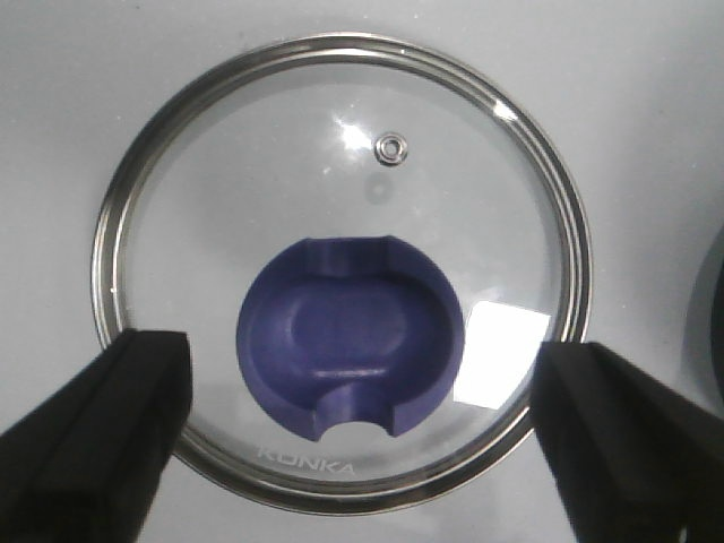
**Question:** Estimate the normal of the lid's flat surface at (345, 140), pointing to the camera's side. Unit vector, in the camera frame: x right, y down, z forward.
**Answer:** [0.04, 0.25, -0.97]

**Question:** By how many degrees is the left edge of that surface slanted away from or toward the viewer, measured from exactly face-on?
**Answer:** 1° toward.

